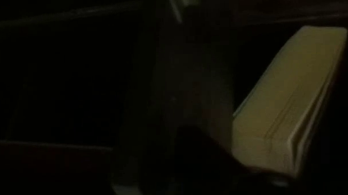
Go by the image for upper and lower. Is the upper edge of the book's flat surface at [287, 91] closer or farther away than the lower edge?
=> farther away
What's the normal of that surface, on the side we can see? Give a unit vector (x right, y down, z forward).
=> x=-0.04, y=-0.57, z=-0.82
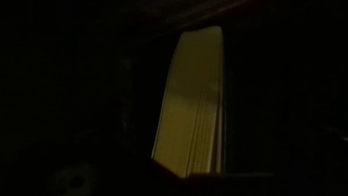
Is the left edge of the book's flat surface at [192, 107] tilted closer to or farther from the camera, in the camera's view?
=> farther
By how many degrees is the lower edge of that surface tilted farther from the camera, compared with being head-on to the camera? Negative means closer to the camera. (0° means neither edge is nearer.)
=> -9
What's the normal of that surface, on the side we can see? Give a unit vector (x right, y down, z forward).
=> x=-0.24, y=-0.18, z=-0.95
